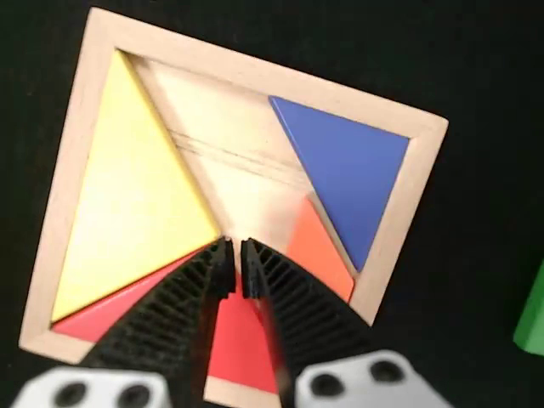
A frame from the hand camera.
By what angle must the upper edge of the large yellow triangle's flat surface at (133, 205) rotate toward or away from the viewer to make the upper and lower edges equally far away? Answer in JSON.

{"turn": "away", "degrees": 10}

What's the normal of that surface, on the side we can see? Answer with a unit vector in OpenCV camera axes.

[-0.02, 0.17, -0.99]

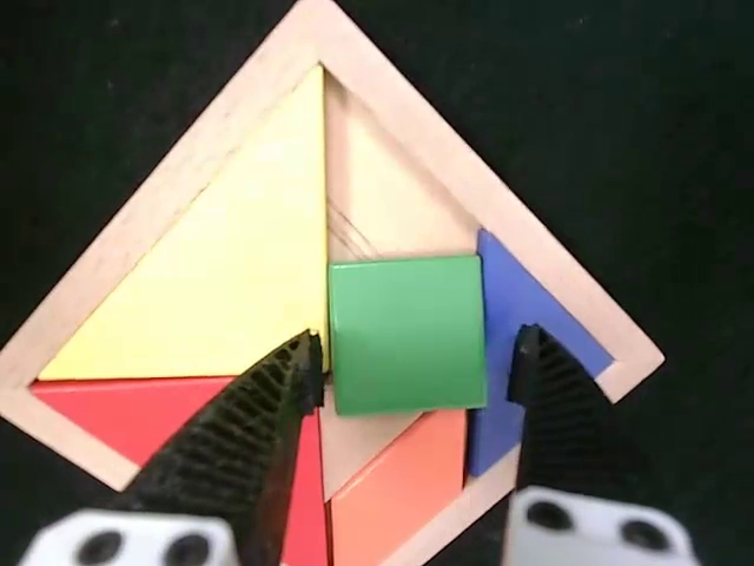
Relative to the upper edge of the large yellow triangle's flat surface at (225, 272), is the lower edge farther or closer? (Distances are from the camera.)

farther

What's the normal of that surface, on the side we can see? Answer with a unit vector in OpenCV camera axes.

[0.08, 0.30, -0.95]

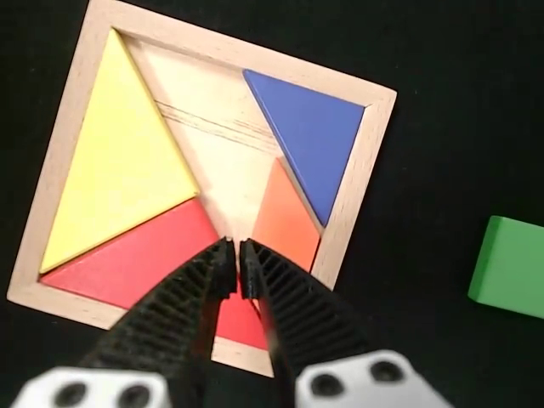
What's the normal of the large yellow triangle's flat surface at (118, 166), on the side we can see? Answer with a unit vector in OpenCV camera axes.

[0.00, 0.06, -1.00]

